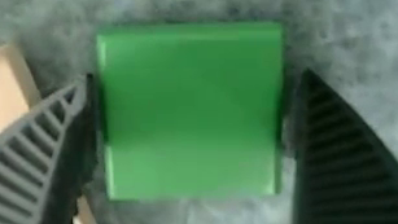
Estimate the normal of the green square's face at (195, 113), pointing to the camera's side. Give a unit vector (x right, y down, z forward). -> (0.03, 0.41, -0.91)
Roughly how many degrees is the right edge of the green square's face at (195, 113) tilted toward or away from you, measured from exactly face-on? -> 1° away from me.
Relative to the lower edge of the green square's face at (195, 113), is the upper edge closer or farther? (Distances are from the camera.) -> Closer.
